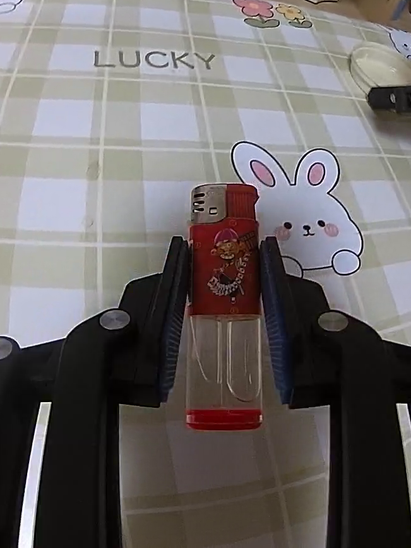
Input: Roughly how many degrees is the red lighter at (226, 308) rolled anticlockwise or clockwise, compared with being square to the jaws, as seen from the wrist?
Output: 1 degree clockwise
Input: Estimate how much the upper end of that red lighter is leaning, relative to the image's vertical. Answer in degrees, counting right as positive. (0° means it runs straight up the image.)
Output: 1
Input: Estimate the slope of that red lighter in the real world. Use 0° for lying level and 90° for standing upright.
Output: 13 degrees
